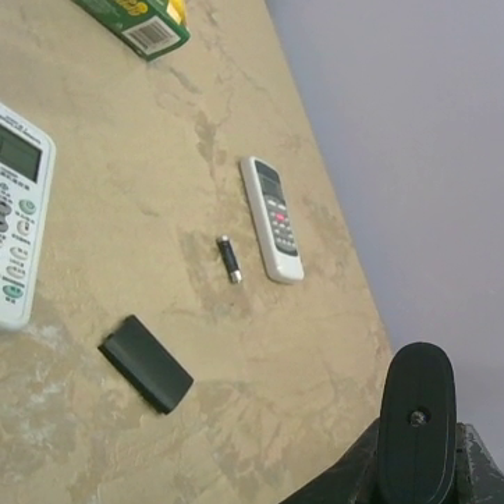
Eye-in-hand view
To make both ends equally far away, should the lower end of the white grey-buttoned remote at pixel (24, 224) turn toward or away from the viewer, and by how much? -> turn it 35° away from the viewer
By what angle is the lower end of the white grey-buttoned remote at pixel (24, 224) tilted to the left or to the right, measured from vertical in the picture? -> 6° left
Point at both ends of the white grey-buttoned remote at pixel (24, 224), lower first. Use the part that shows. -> (12, 330) and (36, 115)
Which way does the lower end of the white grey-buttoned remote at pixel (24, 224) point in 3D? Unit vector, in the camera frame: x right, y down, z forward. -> x=0.04, y=0.84, z=-0.55
